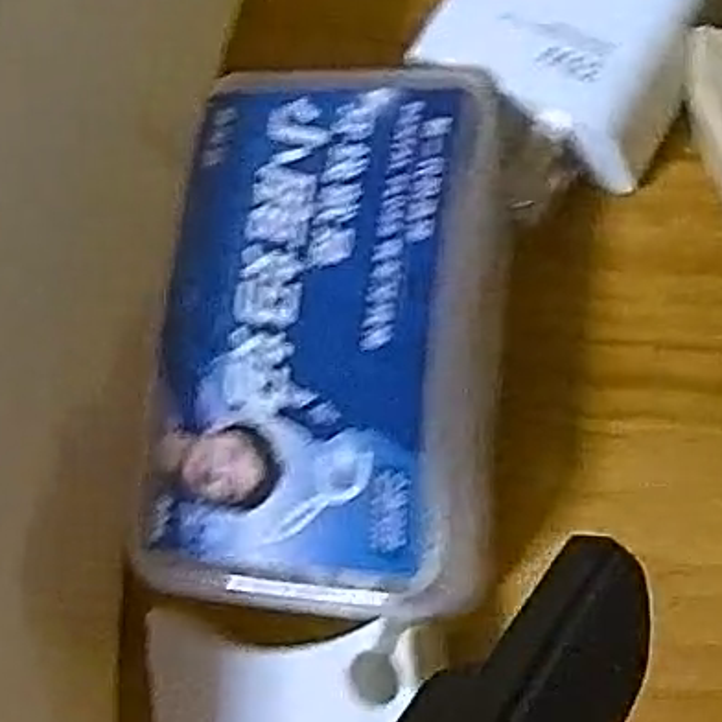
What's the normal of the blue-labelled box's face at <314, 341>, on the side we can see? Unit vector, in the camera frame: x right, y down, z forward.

(-0.34, -0.23, -0.91)

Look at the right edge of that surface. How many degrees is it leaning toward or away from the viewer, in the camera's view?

23 deg toward the viewer

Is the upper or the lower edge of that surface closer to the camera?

the lower edge

